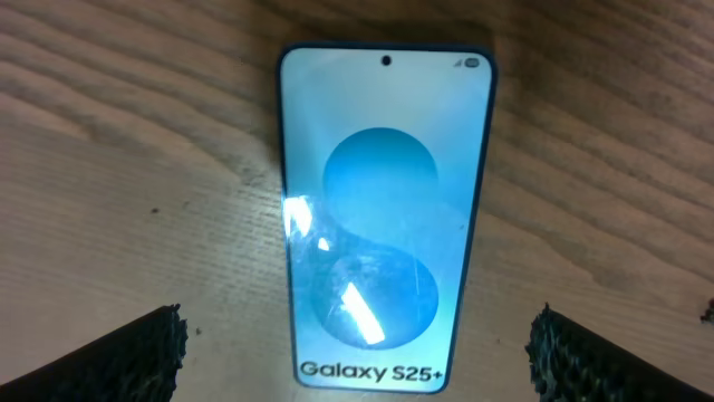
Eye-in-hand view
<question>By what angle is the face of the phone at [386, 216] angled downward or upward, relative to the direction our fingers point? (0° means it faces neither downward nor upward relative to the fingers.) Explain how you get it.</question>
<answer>Normal (right, down, forward): [-0.04, 0.38, -0.93]
Fingers: [0.01, -0.44, 0.90]
Result: upward by 4 deg</answer>
